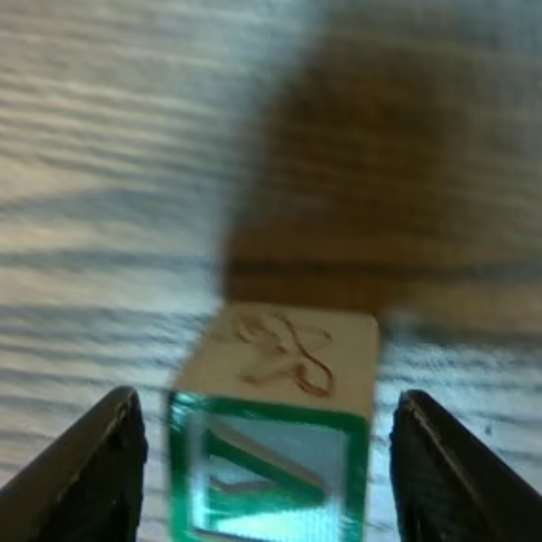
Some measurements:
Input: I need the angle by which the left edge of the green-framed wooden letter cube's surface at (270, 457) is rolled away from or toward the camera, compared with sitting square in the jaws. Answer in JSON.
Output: {"direction": "away", "degrees": 10}
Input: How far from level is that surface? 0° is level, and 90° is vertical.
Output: 8°
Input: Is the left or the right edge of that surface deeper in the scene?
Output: The left edge
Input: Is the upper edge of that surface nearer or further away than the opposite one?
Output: Nearer
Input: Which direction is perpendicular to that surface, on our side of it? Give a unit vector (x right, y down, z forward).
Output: x=-0.16, y=0.24, z=-0.96
